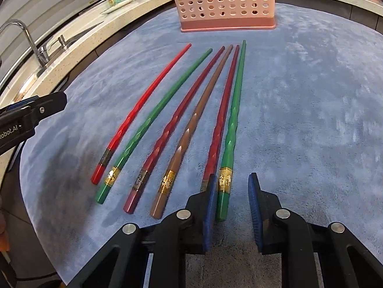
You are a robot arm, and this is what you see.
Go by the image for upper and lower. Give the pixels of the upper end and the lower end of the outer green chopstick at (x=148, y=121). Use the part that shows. (x=212, y=48) and (x=97, y=202)
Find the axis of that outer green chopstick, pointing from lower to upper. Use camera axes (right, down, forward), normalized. [0.47, -0.79, 0.38]
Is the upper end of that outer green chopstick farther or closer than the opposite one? farther
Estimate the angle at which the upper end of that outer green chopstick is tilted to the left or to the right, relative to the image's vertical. 37° right
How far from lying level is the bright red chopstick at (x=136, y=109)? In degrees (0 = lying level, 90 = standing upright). 0°
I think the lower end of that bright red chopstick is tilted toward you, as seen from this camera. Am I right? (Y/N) Y
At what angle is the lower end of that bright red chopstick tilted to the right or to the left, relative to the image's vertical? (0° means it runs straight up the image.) 35° left
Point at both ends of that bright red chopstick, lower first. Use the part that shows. (x=93, y=183) and (x=191, y=43)
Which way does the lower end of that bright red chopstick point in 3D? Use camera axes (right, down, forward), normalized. [-0.38, 0.82, -0.42]
